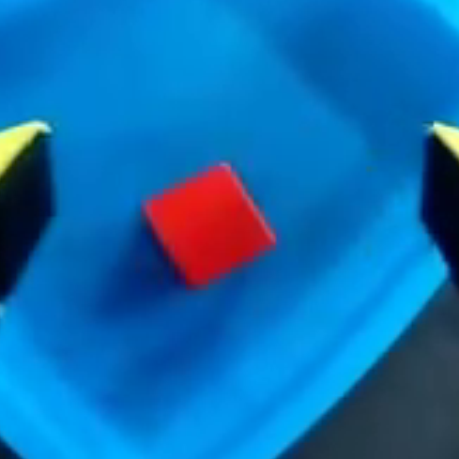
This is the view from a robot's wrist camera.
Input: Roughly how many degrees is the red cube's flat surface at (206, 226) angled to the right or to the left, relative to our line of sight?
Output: 7° to the right.
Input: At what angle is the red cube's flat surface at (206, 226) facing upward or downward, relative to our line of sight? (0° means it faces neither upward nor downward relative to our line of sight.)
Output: 7° upward.
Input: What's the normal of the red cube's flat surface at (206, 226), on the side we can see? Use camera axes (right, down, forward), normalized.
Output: [0.16, -0.12, -0.98]
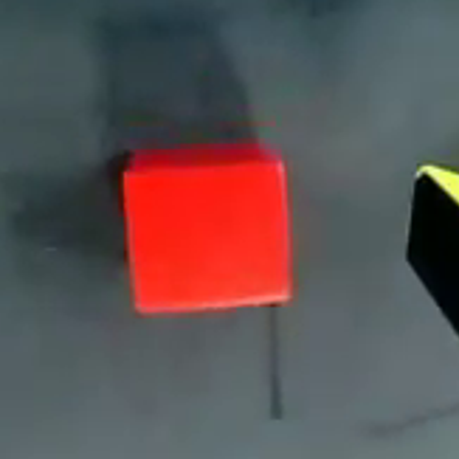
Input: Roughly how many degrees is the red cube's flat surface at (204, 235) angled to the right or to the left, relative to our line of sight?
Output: 4° to the right.
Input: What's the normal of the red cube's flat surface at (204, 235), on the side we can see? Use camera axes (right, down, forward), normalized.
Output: [0.11, 0.25, -0.96]
